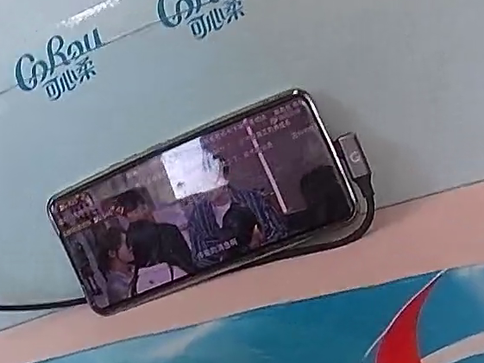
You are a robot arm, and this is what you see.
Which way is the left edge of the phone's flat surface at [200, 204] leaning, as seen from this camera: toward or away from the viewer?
away
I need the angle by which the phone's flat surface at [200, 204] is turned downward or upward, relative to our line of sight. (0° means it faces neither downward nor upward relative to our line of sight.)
down by 2 degrees
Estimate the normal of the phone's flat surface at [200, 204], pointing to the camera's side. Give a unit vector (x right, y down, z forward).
(-0.08, 0.00, -1.00)
